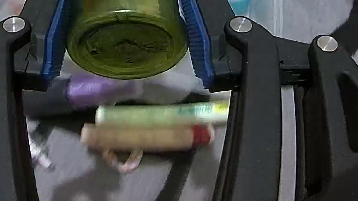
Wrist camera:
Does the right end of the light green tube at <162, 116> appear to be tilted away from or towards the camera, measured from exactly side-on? Away
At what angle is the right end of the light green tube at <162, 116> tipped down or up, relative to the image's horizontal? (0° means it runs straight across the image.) 2 deg up
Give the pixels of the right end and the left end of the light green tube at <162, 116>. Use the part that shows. <229, 110> and <94, 114>
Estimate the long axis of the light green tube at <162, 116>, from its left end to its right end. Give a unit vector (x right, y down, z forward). [0.98, -0.02, 0.19]
